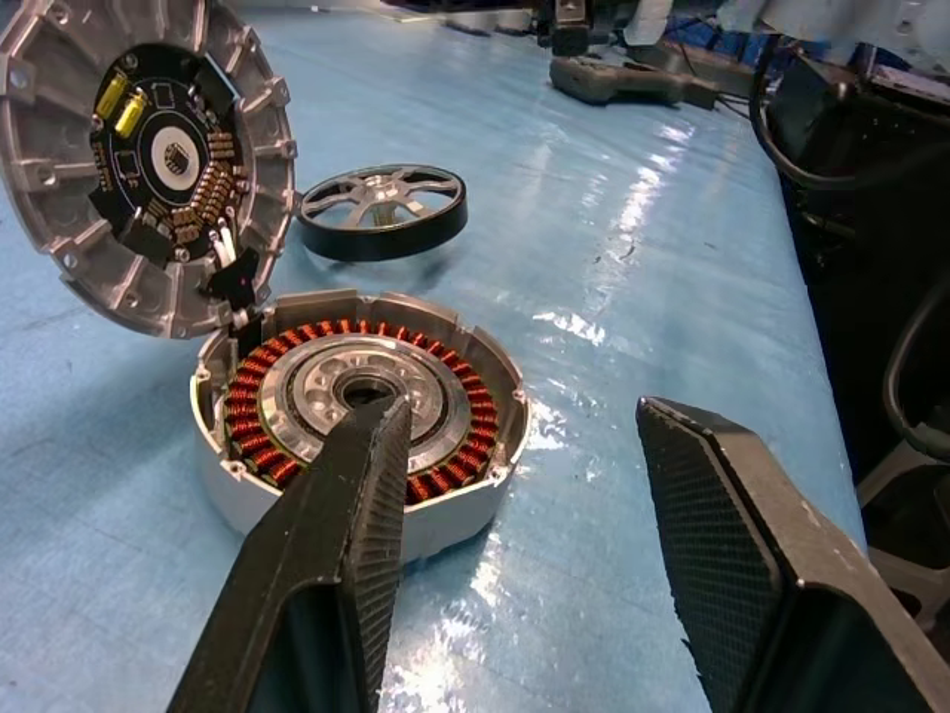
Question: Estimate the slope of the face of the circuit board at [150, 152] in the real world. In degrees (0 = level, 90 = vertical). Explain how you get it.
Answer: Normal (right, down, forward): [0.95, 0.12, -0.28]
Up: [0.23, -0.77, -0.59]
Result: 73°

